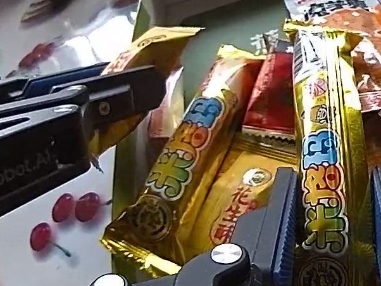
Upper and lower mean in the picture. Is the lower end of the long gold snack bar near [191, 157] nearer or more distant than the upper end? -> Nearer
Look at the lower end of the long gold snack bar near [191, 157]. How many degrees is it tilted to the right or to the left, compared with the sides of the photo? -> 26 degrees left
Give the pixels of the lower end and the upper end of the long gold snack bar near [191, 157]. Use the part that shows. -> [141, 268] and [247, 49]
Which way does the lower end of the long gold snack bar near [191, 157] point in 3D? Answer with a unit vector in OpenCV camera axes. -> x=-0.40, y=0.76, z=-0.50
